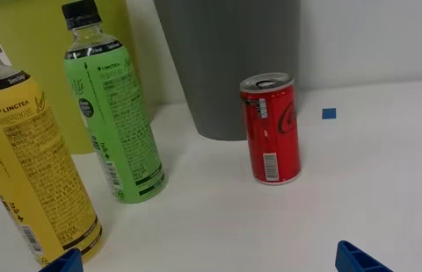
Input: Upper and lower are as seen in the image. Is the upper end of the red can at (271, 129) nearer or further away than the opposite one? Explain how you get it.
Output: Ends: upper (268, 73); lower (275, 184)
Axis, lower to upper (right, down, forward): [-0.14, -0.91, -0.40]
Result: nearer
